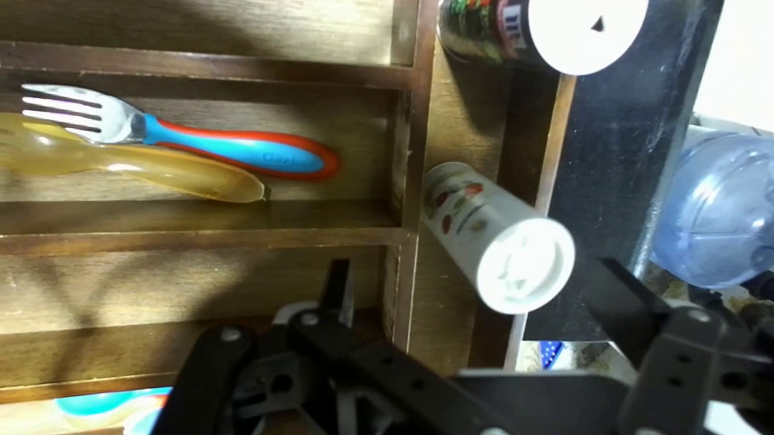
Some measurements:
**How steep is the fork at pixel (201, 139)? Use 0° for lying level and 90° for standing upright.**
6°

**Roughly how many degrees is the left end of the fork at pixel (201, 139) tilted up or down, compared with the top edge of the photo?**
up by 12°

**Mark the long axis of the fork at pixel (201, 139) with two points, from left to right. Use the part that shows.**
(19, 100) and (339, 169)

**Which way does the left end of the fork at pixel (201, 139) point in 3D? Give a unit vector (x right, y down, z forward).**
[-0.96, -0.19, -0.18]

